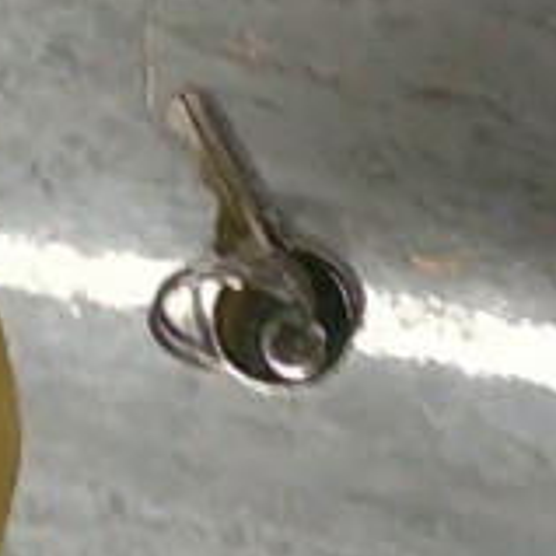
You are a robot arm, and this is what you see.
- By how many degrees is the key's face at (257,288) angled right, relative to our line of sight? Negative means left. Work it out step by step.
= Normal (right, down, forward): x=-0.35, y=0.34, z=-0.88
Result: -22
